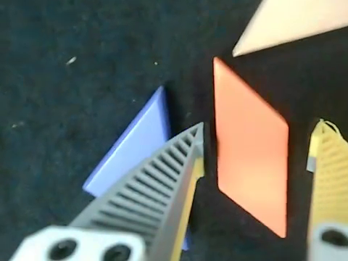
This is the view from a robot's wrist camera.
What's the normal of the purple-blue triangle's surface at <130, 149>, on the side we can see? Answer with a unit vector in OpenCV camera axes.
x=-0.19, y=0.43, z=-0.88
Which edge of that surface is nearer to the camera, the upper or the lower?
the upper edge
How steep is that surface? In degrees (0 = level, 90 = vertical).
3°
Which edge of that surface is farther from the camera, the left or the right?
the left edge
